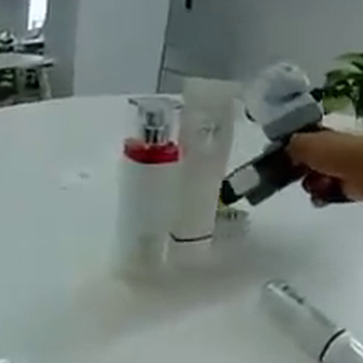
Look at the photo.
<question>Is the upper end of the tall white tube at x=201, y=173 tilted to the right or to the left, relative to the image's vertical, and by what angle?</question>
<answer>Right by 10°</answer>
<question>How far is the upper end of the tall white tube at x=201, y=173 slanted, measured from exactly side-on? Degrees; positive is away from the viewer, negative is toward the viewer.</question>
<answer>-23</answer>
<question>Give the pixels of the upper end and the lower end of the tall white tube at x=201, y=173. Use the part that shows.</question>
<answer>x=217, y=80 and x=184, y=267</answer>
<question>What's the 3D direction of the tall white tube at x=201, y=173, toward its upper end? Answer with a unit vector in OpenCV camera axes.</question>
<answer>(0.14, -0.91, -0.39)</answer>
